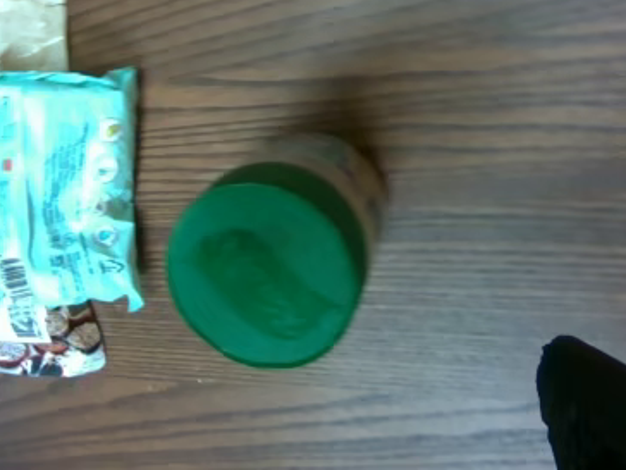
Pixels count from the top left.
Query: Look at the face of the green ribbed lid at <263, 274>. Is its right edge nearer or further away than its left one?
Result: nearer
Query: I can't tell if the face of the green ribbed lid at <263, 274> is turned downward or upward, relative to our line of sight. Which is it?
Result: downward
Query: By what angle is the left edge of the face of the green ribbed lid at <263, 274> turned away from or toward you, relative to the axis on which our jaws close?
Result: away from me by 15°
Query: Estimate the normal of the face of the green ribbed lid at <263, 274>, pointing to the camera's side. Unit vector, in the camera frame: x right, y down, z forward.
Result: (-0.21, 0.34, -0.92)
